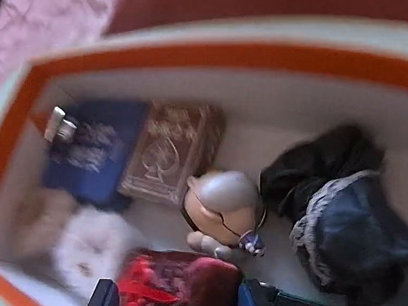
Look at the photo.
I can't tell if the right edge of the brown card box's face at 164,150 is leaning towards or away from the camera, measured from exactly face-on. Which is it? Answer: towards
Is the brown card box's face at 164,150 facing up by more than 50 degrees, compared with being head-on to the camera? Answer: no
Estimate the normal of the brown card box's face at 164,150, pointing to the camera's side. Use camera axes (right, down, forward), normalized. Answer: (-0.33, -0.38, -0.86)
